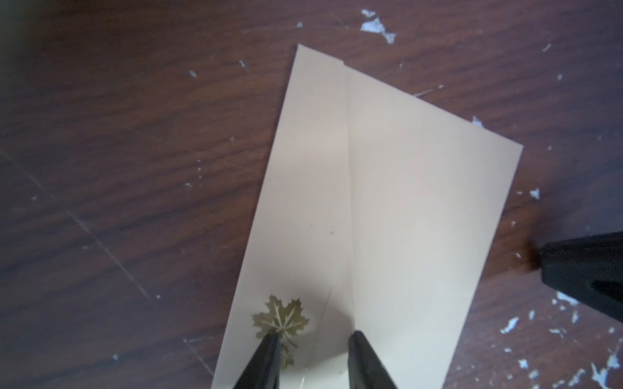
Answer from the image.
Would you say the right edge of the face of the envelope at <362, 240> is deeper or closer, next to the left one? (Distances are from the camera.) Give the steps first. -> Normal (right, down, forward): [0.15, 0.07, -0.99]
Result: Deeper
